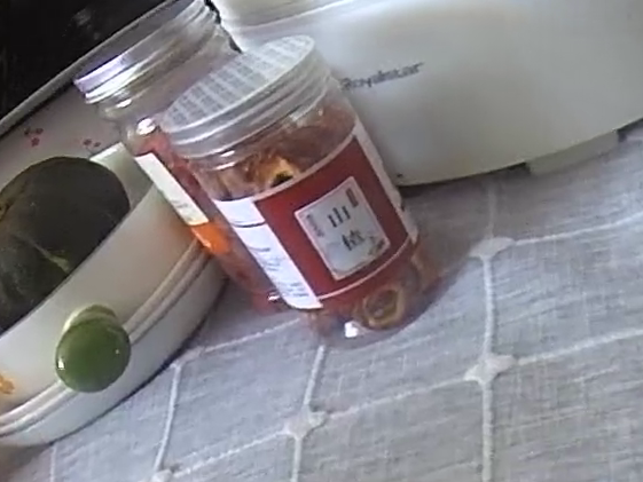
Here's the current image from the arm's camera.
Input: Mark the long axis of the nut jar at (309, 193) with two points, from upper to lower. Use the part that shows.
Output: (226, 60) and (392, 329)
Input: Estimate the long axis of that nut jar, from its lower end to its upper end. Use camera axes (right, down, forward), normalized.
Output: [-0.47, -0.78, -0.42]
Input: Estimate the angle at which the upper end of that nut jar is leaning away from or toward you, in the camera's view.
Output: toward by 22°
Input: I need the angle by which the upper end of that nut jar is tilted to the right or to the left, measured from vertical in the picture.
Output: left by 32°
